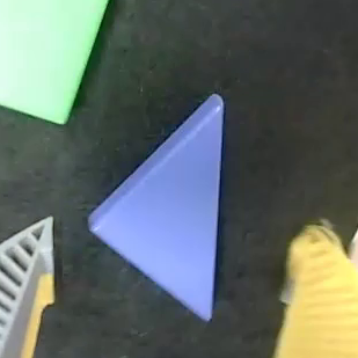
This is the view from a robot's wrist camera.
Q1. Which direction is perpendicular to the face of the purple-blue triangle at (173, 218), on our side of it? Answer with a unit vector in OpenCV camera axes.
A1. (0.23, 0.36, -0.91)

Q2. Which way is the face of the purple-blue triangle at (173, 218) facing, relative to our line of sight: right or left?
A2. right

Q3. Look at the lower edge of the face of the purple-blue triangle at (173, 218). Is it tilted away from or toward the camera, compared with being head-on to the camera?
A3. away

